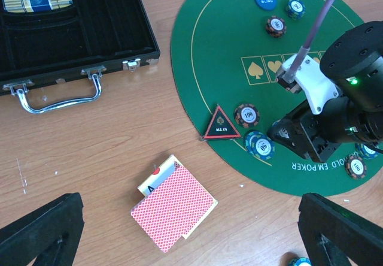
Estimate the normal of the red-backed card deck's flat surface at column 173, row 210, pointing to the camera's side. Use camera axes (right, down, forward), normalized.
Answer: x=0.26, y=-0.22, z=-0.94
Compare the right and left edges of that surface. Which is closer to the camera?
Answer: left
